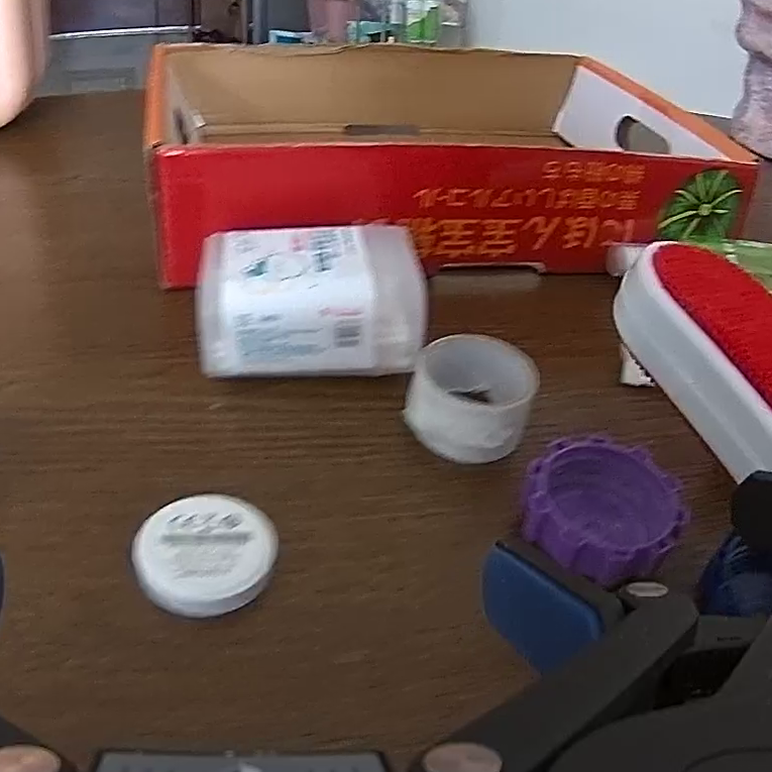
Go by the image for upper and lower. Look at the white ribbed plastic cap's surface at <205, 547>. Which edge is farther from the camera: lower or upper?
the upper edge
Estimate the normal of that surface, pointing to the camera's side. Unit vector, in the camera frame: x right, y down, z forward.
(0.10, -0.77, -0.63)
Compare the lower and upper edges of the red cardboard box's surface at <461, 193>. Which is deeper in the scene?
the lower edge
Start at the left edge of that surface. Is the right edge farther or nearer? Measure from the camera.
farther
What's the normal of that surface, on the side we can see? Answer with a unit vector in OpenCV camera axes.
(0.24, 0.64, -0.73)
